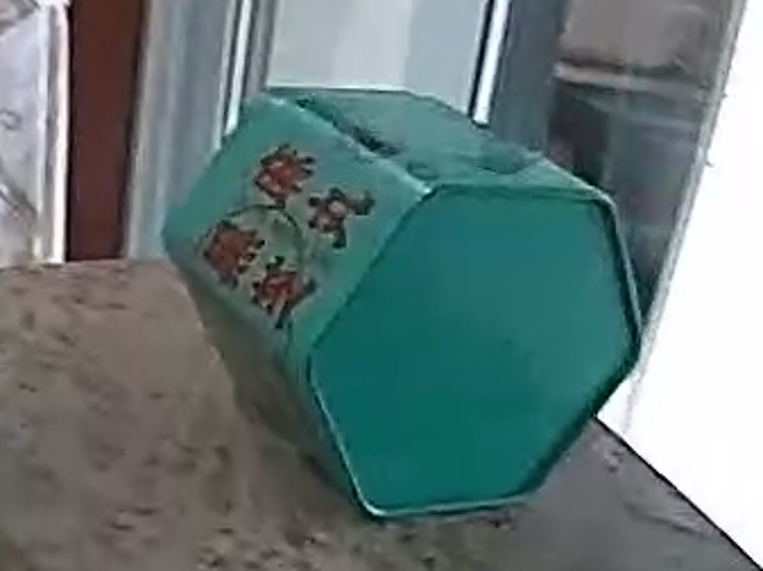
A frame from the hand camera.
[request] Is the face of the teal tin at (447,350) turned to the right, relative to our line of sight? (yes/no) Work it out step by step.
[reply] Normal (right, down, forward): [0.51, 0.36, -0.78]
Result: Yes.
